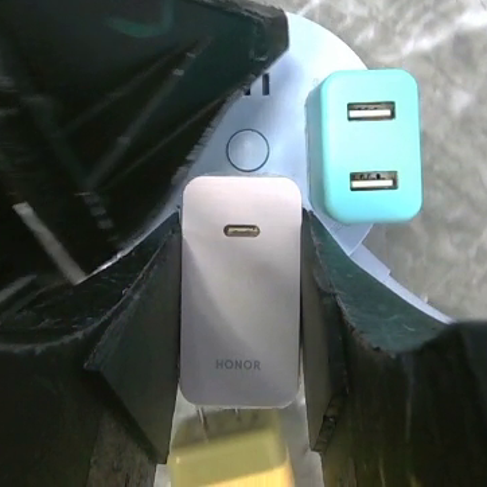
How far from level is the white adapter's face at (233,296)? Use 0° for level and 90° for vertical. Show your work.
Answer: Normal (right, down, forward): [-0.04, 0.14, -0.99]
Up: [-0.05, 0.13, -0.99]
Result: 1°
